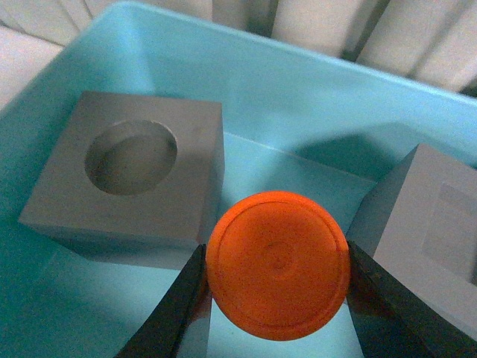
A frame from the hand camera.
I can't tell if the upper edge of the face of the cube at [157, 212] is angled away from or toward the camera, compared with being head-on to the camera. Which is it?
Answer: Away from the camera
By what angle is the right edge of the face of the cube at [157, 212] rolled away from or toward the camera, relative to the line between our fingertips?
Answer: 1° away from the camera
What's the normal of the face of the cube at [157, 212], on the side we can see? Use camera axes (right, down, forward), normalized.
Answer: x=0.03, y=-0.52, z=-0.86
